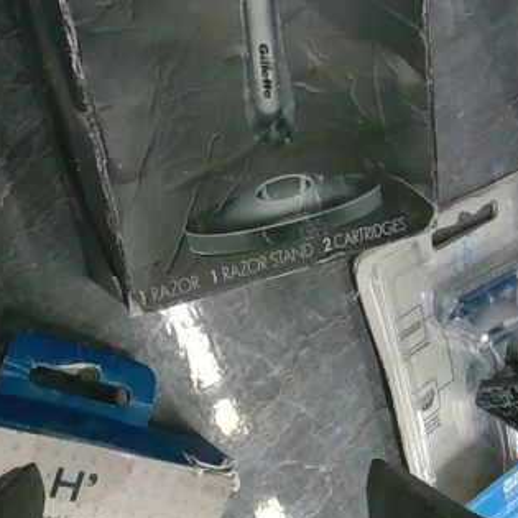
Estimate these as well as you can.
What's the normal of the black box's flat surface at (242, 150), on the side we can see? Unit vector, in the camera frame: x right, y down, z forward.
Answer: x=0.44, y=0.10, z=-0.89
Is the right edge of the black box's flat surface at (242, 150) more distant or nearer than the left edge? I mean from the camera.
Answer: more distant
